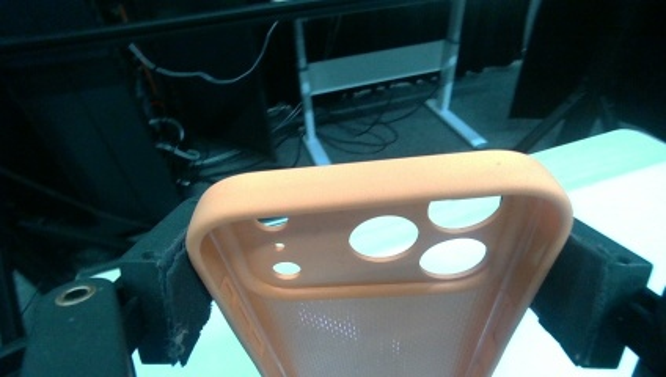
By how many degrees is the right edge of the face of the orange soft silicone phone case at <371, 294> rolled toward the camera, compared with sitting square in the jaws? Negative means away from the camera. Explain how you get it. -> Normal (right, down, forward): (-0.01, 0.56, -0.83)
Line between the fingertips: (1.00, 0.00, 0.00)
Result: 1
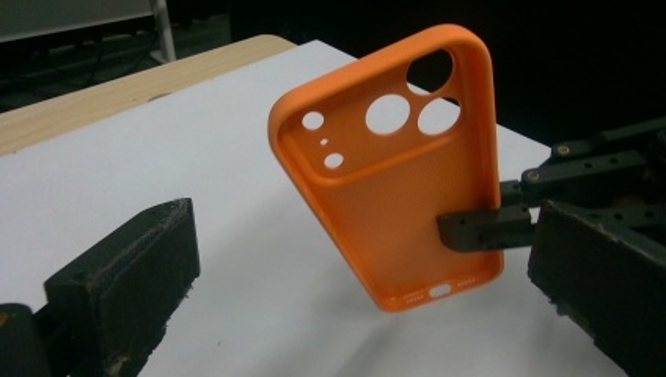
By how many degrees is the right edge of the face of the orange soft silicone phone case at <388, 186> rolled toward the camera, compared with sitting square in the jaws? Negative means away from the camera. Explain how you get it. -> Normal (right, down, forward): (0.12, 0.64, -0.76)
Line between the fingertips: (1.00, 0.00, 0.00)
Result: -7
